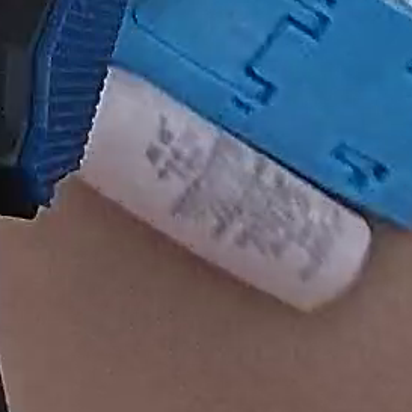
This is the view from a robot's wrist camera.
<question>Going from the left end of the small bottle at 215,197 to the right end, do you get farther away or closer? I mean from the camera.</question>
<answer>farther away</answer>
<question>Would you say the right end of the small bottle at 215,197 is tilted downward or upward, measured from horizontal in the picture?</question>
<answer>down</answer>
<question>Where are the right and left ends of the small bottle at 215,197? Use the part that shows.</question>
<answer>355,283 and 82,102</answer>
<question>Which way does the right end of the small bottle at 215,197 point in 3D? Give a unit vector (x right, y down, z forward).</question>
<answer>(0.79, 0.56, 0.24)</answer>
